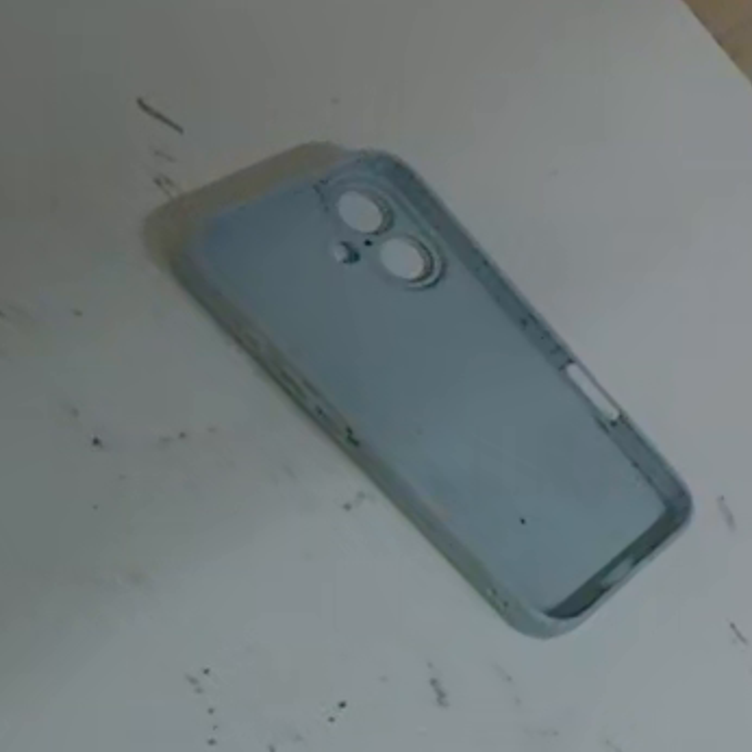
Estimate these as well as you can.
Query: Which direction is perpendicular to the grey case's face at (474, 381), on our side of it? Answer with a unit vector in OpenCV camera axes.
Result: [0.46, -0.47, -0.75]
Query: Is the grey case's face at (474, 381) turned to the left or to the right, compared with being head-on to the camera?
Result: right
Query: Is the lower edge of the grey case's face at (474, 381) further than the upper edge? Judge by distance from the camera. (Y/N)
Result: N
